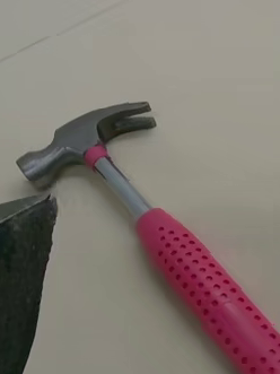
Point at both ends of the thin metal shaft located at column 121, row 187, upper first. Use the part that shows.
column 99, row 159 and column 144, row 213
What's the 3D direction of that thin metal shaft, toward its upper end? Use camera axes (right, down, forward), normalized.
x=-0.55, y=-0.65, z=0.53
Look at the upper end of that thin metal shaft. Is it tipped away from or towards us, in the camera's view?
Away.
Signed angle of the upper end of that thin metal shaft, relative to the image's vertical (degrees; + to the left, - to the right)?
40
